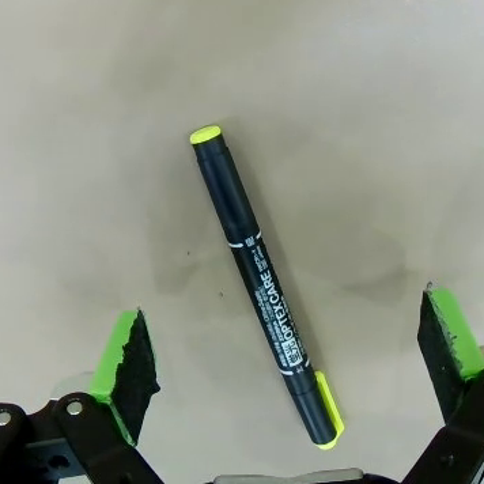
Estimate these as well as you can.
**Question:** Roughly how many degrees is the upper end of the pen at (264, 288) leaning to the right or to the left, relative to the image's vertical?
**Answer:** 22 degrees left

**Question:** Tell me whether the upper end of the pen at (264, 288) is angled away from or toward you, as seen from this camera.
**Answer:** Toward

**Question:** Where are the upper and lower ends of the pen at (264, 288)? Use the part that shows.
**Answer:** (201, 128) and (330, 447)

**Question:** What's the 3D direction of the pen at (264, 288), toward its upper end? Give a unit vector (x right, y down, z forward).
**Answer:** x=-0.34, y=-0.85, z=-0.39

